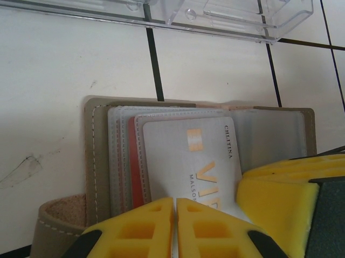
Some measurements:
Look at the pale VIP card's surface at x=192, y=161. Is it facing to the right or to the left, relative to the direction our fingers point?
to the right
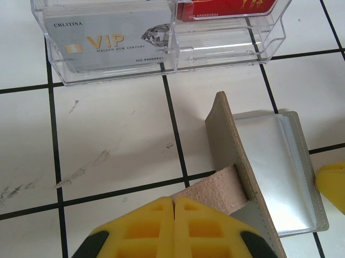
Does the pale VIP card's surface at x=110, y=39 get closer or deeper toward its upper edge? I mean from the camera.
closer
